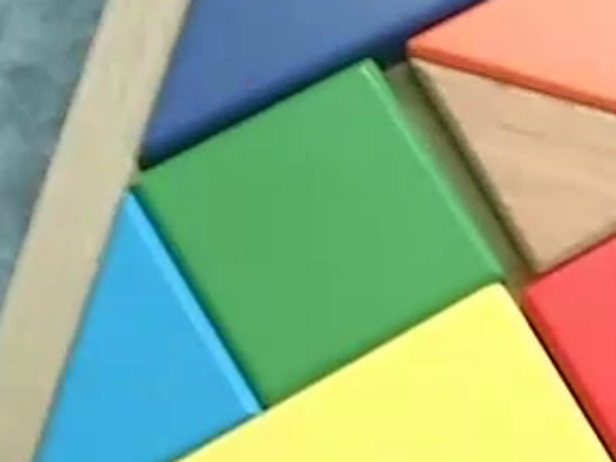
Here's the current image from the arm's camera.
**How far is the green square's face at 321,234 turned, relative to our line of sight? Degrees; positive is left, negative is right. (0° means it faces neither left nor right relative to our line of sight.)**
12

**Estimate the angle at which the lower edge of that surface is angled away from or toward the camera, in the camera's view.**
toward by 17°

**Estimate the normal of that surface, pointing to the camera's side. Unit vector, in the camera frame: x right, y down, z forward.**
x=-0.21, y=-0.28, z=-0.94

